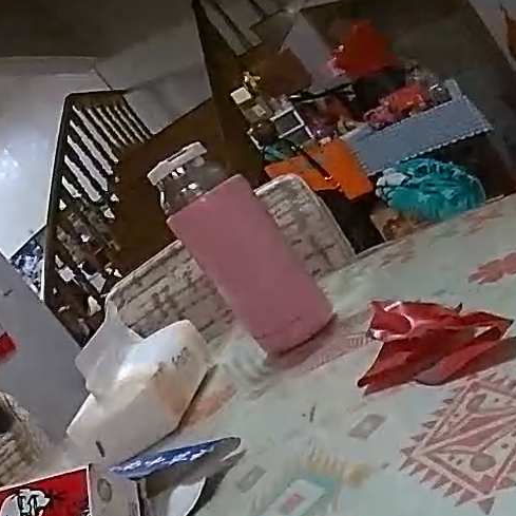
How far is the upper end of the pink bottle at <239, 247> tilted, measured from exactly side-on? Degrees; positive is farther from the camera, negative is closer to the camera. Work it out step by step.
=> Ends: upper <174, 154>; lower <301, 343>
Axis, lower to upper (right, down, forward): [-0.53, -0.85, -0.07]
Result: -3
